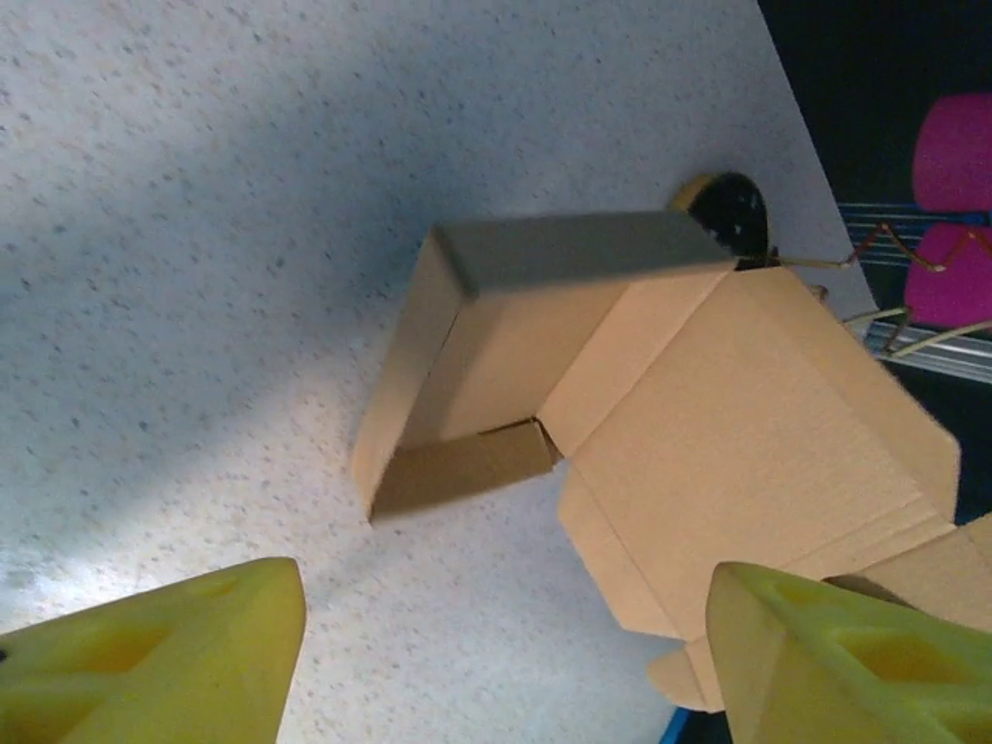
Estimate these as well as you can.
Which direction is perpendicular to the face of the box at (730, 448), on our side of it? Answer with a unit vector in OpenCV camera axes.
(-0.81, 0.20, -0.55)

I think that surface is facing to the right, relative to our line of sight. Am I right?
No

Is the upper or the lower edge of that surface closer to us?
Upper

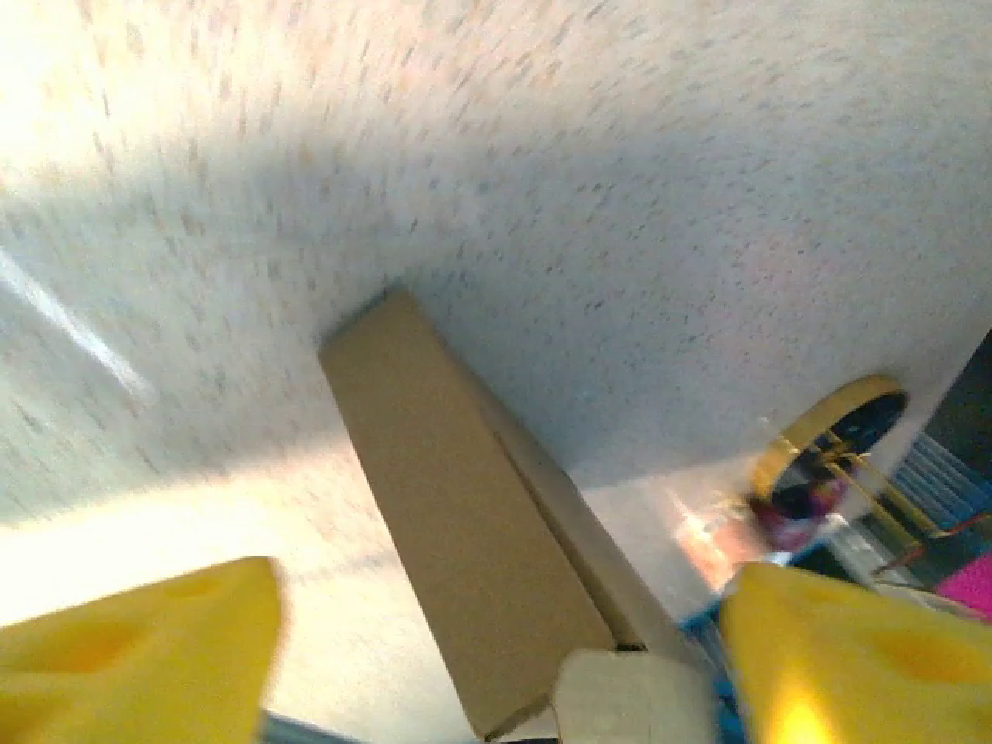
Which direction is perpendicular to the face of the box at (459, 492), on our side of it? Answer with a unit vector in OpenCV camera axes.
(-0.40, -0.40, -0.83)

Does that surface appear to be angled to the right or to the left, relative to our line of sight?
Left

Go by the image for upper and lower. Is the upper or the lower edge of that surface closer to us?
Lower

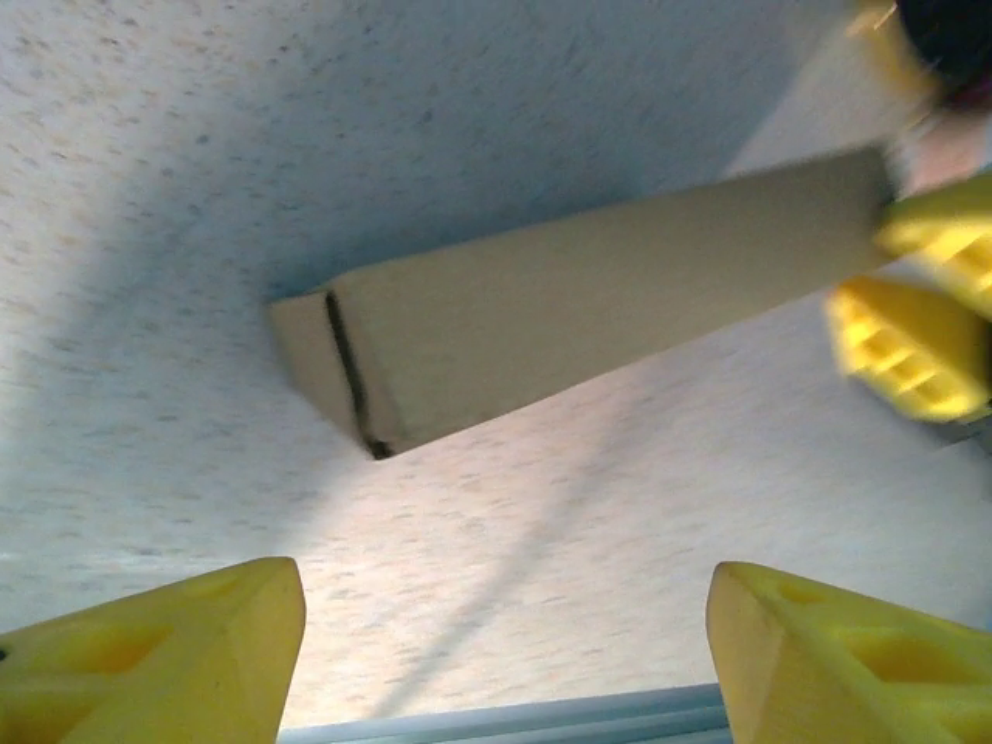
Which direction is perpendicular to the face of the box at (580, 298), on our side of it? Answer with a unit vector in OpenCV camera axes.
(0.36, -0.17, -0.92)

